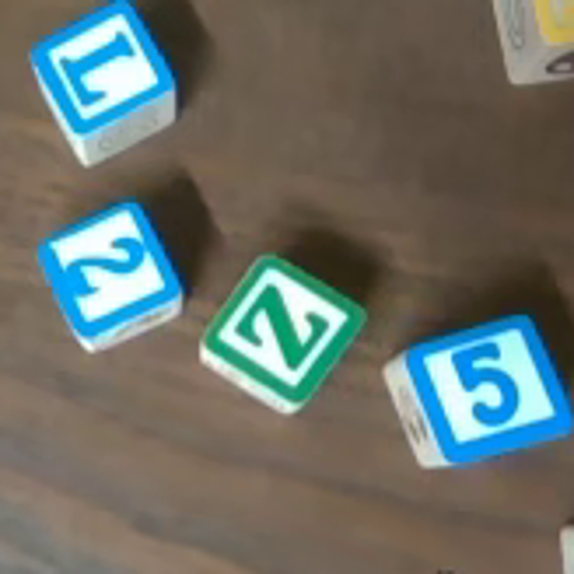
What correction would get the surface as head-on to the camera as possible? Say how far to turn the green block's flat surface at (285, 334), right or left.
Turn it 5 degrees left.
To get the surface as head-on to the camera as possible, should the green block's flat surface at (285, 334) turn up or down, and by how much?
Turn it 9 degrees down.
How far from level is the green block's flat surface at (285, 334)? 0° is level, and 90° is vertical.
1 degree.
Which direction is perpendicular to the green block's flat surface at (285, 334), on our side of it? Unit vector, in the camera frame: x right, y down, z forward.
x=0.09, y=-0.19, z=-0.98
